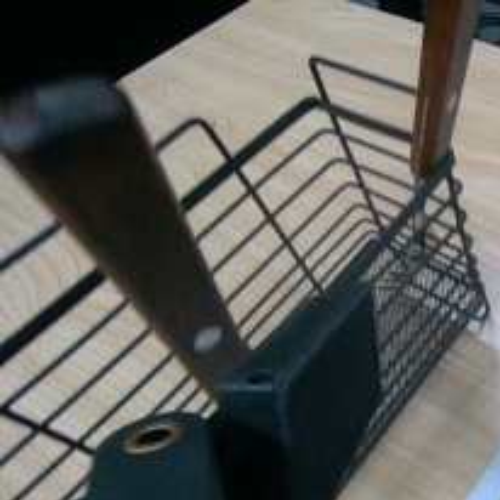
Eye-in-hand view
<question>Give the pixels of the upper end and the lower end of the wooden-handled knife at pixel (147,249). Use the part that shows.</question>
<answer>(37,87) and (235,381)</answer>
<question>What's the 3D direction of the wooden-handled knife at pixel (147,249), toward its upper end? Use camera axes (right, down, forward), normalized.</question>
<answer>[-0.20, -0.58, -0.79]</answer>
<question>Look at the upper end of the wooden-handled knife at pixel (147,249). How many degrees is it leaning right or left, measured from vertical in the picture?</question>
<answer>Left by 34 deg.</answer>
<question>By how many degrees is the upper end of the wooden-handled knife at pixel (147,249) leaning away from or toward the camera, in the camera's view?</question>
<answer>Toward the camera by 53 deg.</answer>
